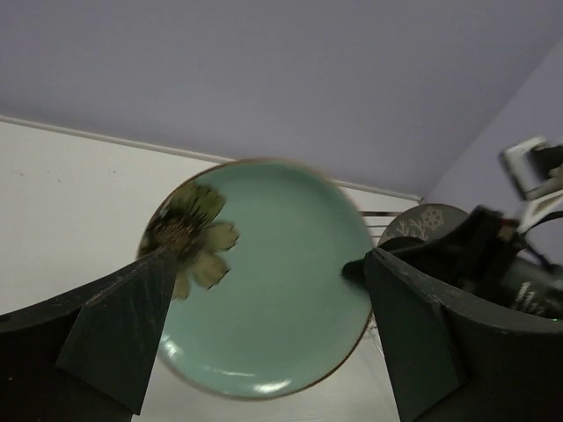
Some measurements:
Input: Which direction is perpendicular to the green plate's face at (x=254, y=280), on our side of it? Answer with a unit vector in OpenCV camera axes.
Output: x=0.17, y=-0.02, z=-0.99
